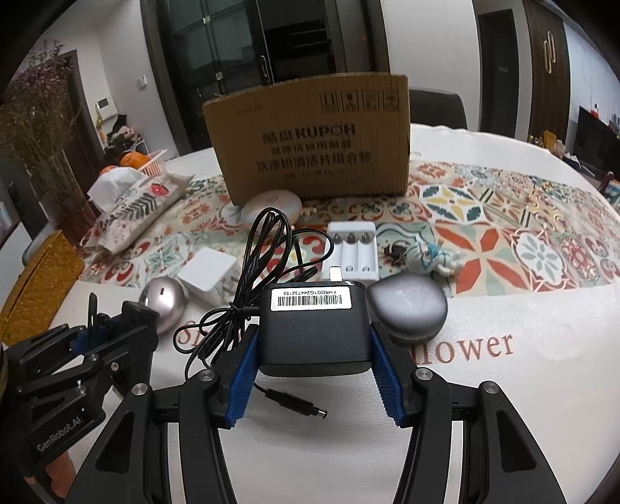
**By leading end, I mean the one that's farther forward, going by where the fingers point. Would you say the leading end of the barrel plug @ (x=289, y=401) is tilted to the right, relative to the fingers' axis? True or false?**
false

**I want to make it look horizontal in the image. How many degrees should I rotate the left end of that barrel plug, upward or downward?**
turn it downward by 22 degrees

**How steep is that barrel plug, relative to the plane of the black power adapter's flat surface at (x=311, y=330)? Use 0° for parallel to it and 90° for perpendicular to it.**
9 degrees

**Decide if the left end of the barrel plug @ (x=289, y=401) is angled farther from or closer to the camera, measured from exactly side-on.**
farther from the camera

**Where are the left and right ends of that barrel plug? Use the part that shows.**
(x=253, y=385) and (x=326, y=415)

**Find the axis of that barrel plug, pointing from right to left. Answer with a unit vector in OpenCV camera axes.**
x=-0.91, y=-0.16, z=0.38

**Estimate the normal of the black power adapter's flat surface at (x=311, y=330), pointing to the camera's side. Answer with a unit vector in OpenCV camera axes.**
x=-0.05, y=-0.59, z=-0.80

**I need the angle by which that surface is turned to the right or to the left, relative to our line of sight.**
to the left by 3 degrees

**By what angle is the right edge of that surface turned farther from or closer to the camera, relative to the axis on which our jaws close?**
closer to the camera by 2 degrees

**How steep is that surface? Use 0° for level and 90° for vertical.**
13 degrees

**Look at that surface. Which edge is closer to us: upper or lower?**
the lower edge

